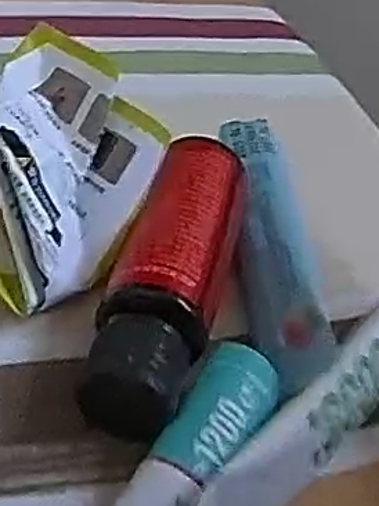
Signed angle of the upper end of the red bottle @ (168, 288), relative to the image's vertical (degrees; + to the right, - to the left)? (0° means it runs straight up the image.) 18
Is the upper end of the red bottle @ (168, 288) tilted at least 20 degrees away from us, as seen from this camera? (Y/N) Y
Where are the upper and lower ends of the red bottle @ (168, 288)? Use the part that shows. (211, 138) and (116, 435)
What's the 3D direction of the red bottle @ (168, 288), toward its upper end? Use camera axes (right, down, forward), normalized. [0.22, -0.71, 0.66]
